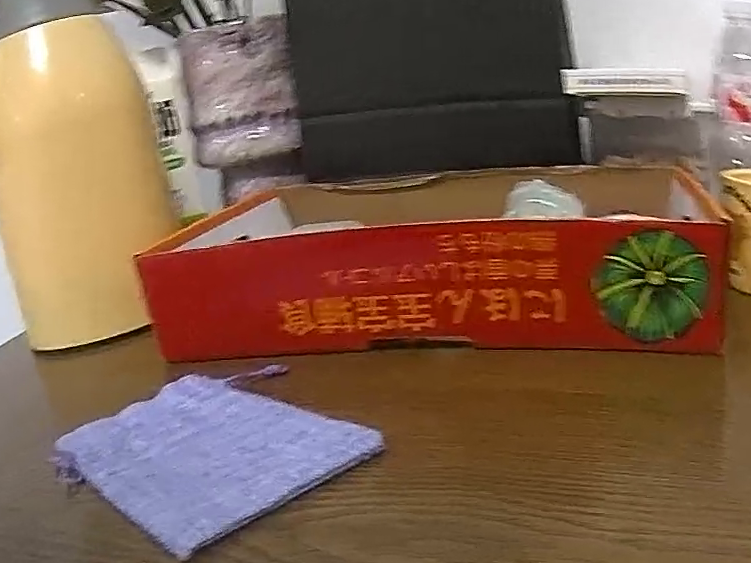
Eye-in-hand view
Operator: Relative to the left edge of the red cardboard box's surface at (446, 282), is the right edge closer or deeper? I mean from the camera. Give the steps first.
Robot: Normal (right, down, forward): x=-0.25, y=0.33, z=-0.91
Result: closer
